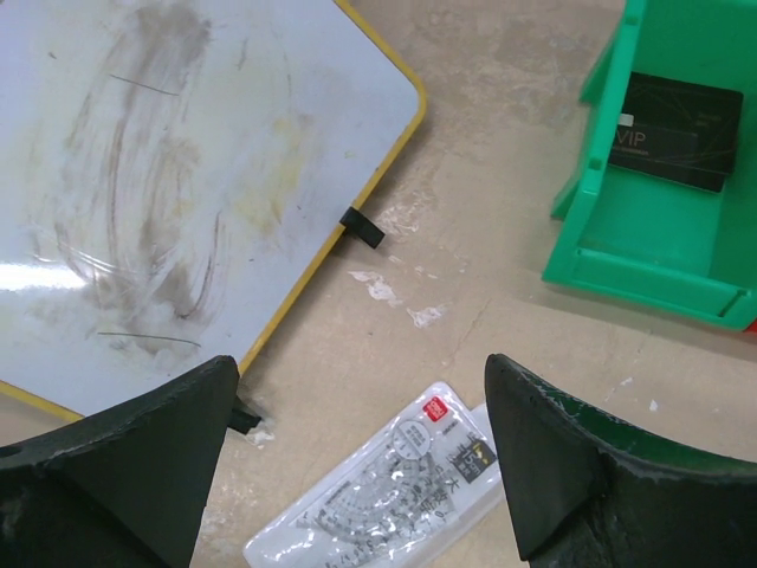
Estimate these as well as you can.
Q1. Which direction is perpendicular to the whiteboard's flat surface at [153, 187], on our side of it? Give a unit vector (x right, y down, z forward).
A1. x=0.39, y=0.15, z=-0.91

